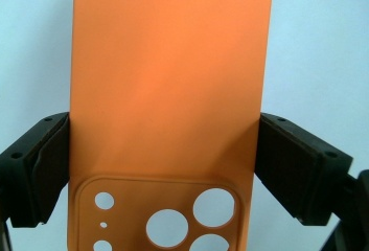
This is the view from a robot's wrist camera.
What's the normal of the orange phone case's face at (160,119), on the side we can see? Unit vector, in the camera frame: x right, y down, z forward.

x=0.19, y=0.08, z=-0.98

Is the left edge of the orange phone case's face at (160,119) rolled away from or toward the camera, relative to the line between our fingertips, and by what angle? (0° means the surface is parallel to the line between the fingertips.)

Toward the camera by 2 degrees.

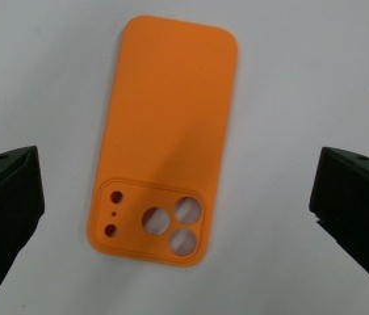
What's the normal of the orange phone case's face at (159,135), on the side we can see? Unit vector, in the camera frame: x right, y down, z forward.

x=0.11, y=-0.07, z=-0.99

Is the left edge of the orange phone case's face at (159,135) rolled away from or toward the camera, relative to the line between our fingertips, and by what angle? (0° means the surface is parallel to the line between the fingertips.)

Toward the camera by 1 degree.

